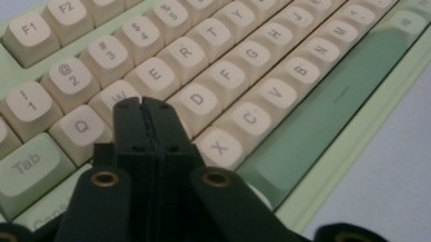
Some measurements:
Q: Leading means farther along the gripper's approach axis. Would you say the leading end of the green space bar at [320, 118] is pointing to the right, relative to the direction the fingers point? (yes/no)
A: yes
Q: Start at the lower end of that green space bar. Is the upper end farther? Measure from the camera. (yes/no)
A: yes
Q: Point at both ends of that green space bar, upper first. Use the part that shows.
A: [398, 29] and [256, 193]
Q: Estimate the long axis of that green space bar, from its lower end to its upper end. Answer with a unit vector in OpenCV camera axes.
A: x=0.59, y=-0.56, z=0.58
